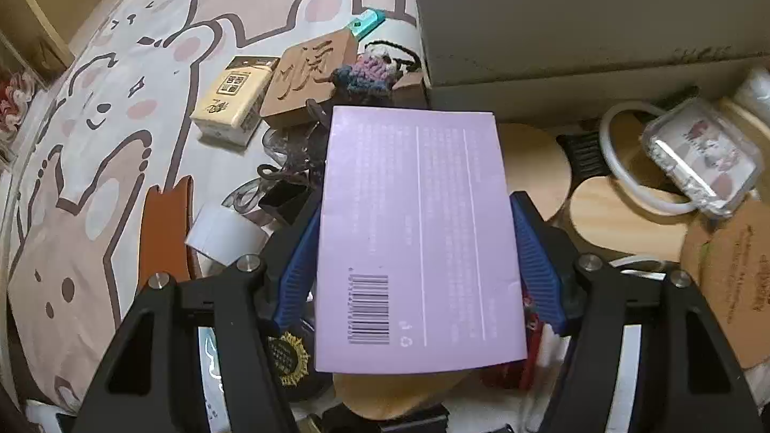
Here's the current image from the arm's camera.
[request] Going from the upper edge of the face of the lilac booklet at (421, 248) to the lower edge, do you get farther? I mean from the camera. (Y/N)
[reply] N
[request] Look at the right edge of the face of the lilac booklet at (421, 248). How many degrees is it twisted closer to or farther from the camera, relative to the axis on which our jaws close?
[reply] farther by 5 degrees
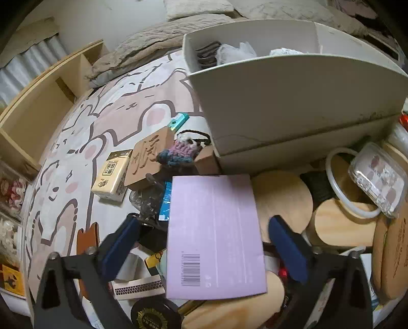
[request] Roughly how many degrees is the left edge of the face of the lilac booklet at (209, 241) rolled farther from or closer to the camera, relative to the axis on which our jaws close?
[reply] farther by 3 degrees
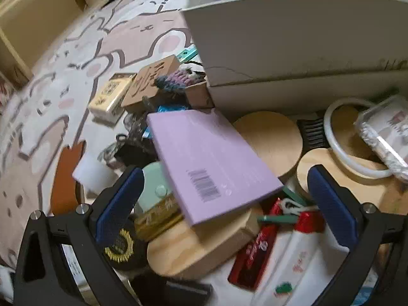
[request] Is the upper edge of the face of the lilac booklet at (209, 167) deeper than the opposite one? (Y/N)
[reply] Y
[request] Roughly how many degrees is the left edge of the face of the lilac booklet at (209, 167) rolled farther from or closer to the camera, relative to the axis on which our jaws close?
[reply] closer by 10 degrees
